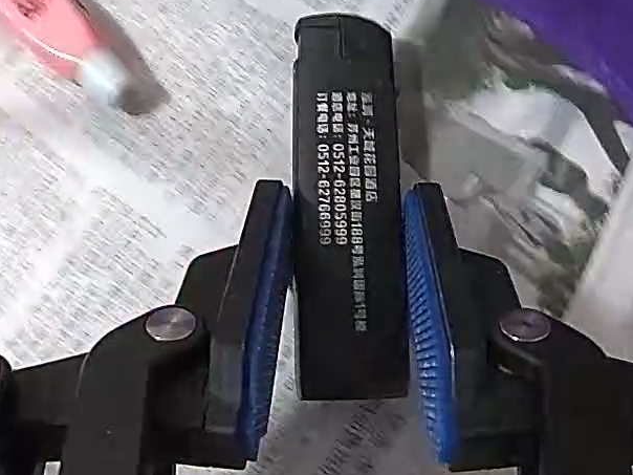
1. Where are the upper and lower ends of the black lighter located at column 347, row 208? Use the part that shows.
column 339, row 13 and column 356, row 401
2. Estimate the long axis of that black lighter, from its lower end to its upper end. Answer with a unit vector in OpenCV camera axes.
(-0.03, -0.98, 0.18)
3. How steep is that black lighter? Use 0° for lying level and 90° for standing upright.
2°
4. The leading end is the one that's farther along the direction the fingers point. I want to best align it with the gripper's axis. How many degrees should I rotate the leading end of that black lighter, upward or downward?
turn it 47° down
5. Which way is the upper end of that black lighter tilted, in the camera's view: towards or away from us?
away
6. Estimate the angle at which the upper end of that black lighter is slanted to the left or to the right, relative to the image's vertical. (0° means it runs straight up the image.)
3° left
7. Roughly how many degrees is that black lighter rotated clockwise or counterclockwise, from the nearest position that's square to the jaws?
4° CCW
